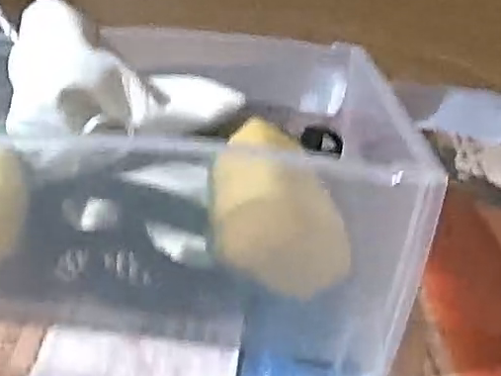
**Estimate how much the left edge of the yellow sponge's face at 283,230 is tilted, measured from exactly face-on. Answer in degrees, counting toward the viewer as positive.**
-2

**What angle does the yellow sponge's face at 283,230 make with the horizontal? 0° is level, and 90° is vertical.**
83°

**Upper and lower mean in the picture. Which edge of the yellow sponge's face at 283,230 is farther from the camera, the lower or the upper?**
lower

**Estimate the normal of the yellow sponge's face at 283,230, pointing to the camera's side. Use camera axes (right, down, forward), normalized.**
(-0.06, 0.46, -0.88)

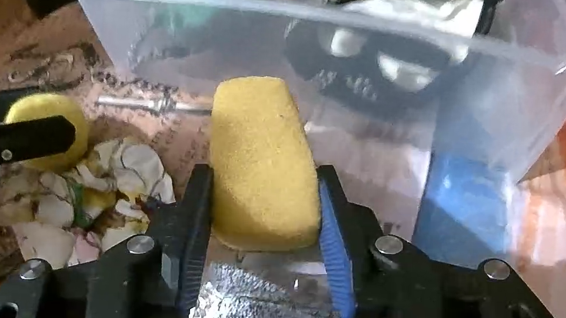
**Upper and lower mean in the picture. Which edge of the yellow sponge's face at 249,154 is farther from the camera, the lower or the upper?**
upper

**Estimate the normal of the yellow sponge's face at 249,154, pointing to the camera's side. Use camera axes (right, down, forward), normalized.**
(-0.02, -0.59, -0.81)

